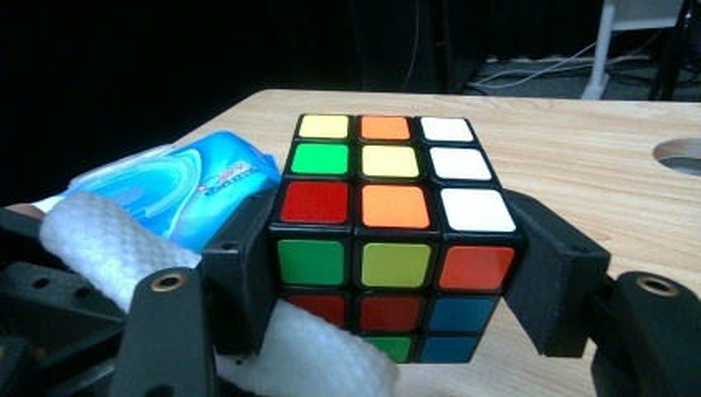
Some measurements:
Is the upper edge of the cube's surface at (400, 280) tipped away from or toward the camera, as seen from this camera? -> toward
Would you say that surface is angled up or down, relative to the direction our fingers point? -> down
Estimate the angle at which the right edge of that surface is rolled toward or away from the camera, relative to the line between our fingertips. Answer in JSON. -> {"direction": "none", "degrees": 0}
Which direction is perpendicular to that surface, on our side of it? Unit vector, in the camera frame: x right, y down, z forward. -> x=0.00, y=0.54, z=-0.84
